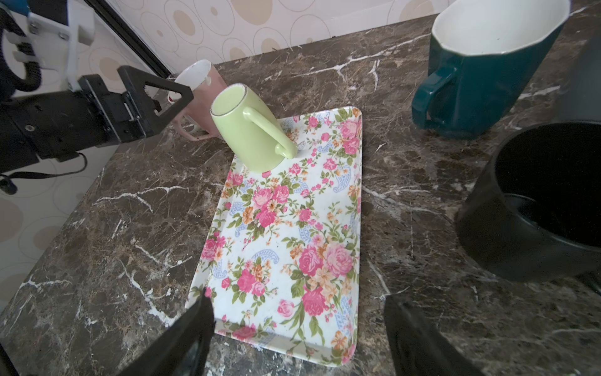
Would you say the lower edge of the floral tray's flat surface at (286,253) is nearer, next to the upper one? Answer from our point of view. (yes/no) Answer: Yes
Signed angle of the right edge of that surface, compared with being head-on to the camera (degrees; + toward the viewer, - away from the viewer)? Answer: 25
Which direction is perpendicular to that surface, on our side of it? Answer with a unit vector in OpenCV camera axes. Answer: [-0.36, -0.46, -0.81]
